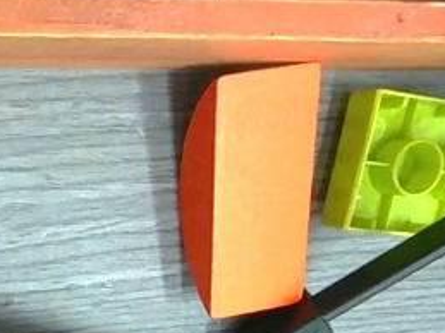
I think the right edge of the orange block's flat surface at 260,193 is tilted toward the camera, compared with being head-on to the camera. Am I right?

No.

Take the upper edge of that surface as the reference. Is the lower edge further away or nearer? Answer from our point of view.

Further away.

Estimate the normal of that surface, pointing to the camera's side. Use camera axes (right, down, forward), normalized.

(0.47, 0.19, -0.86)

